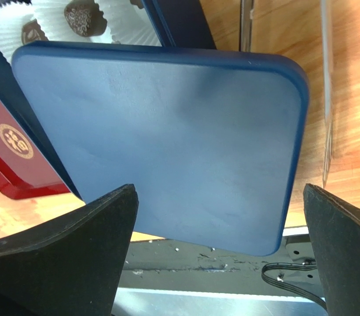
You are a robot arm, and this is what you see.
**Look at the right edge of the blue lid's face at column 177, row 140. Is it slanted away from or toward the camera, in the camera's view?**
Toward.

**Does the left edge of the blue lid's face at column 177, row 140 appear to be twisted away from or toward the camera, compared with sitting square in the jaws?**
Away.

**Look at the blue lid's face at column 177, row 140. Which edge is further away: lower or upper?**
Lower.

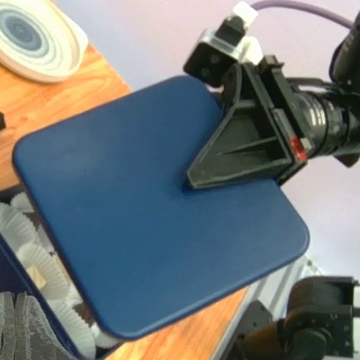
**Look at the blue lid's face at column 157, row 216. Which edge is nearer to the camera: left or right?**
Left.

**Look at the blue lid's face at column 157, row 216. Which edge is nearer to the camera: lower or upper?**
Lower.

